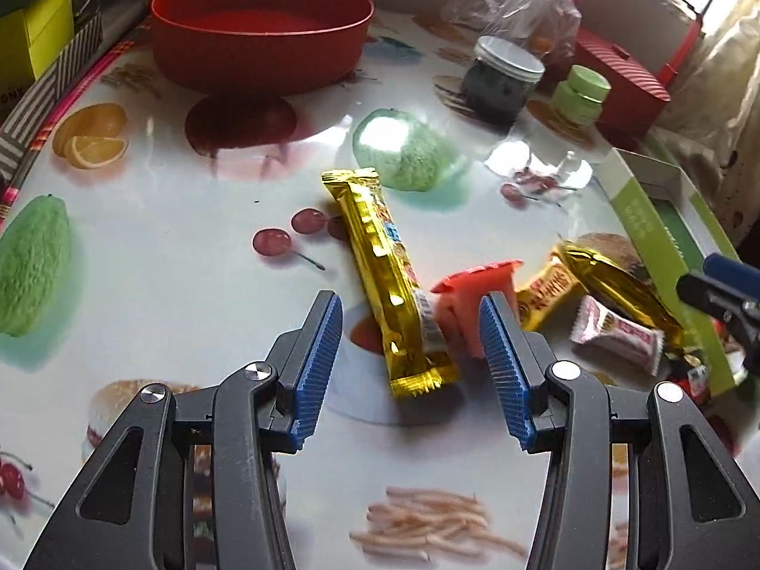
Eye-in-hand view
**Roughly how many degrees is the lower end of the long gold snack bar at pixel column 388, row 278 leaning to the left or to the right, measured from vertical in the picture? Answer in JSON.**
{"direction": "right", "degrees": 21}

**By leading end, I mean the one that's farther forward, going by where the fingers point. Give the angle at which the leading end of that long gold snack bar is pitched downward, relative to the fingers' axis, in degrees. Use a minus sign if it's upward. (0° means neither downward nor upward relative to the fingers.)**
-38

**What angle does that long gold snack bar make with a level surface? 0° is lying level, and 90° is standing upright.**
1°.

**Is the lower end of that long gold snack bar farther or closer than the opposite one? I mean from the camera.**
Closer.

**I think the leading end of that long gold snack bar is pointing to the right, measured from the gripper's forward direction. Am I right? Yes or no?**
No.

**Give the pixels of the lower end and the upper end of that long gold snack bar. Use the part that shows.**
column 432, row 390 and column 347, row 164

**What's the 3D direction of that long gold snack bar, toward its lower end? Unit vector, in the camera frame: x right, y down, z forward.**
[0.31, 0.86, -0.41]

